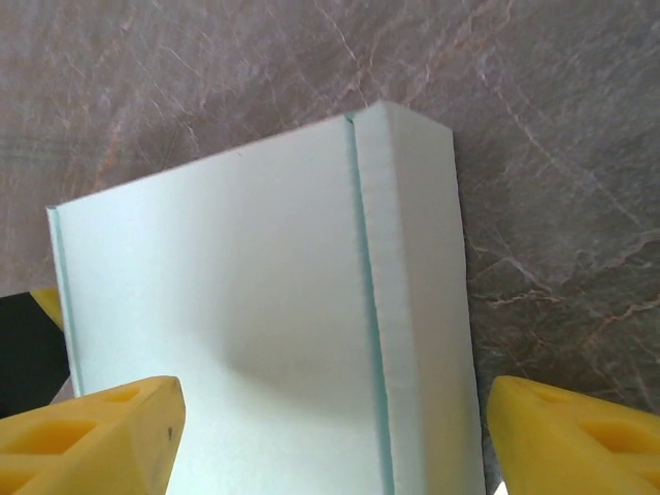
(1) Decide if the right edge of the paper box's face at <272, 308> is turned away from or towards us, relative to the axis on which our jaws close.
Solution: towards
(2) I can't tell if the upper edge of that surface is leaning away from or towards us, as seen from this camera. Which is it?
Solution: towards
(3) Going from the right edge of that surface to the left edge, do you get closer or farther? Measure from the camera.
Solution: farther
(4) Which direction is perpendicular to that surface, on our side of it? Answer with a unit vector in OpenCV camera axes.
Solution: (-0.58, 0.10, -0.81)
